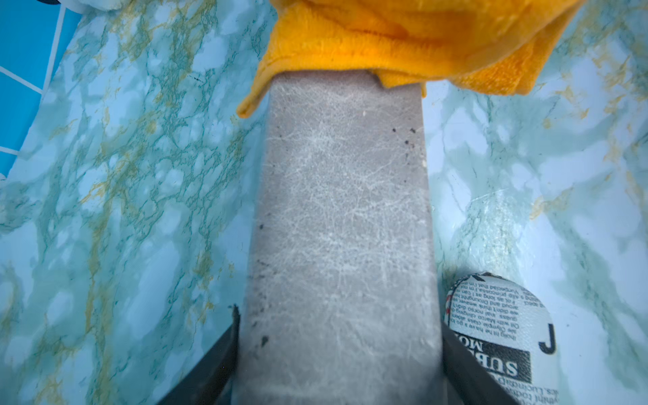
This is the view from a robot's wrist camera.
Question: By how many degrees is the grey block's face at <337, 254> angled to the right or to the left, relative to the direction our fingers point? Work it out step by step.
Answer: Normal (right, down, forward): x=-0.01, y=-0.22, z=-0.98
Fingers: x=0.04, y=-0.49, z=0.87
Result: to the right by 3 degrees

